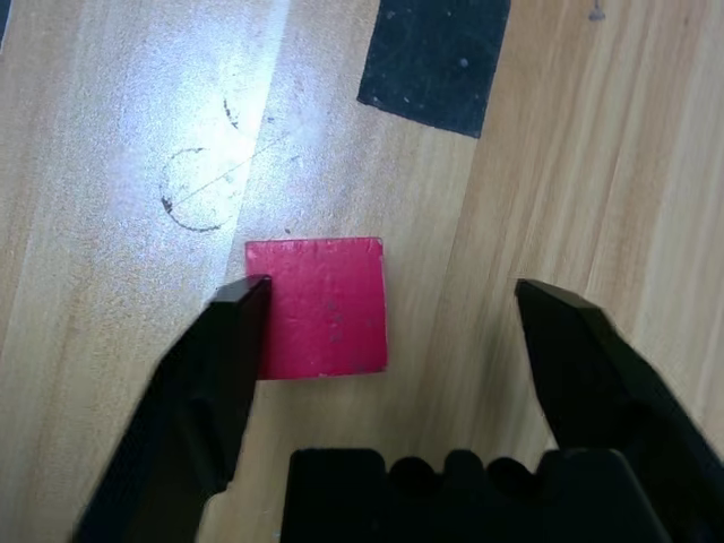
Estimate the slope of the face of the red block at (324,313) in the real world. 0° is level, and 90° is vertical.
5 deg.
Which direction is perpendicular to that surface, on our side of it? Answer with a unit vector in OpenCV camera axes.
(0.14, -0.04, -0.99)
